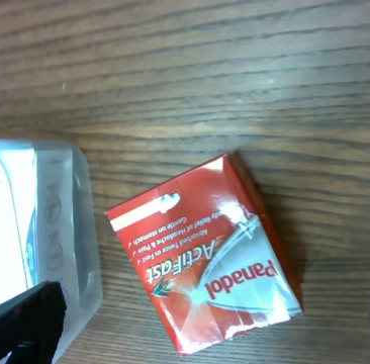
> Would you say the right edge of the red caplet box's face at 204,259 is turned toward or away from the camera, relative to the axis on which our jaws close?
toward
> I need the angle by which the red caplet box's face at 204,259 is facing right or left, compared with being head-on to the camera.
13 degrees left
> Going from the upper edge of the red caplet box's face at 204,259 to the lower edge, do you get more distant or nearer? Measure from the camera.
more distant
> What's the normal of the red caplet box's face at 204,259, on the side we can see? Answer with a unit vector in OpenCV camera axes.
[-0.27, 0.08, -0.96]
